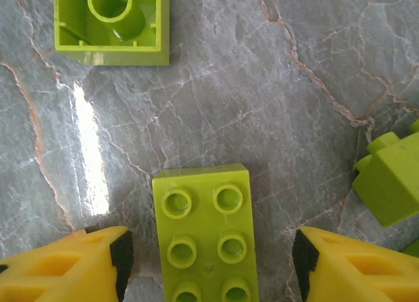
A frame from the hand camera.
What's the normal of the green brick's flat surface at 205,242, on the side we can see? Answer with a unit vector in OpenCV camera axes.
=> (0.03, 0.12, -0.99)
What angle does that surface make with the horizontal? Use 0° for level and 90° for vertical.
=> 2°
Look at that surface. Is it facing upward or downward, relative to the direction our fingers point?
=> up
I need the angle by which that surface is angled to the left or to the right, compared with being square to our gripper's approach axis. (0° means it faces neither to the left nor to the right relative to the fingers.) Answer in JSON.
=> {"direction": "right", "degrees": 2}
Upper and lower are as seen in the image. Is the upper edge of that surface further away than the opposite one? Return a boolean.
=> false
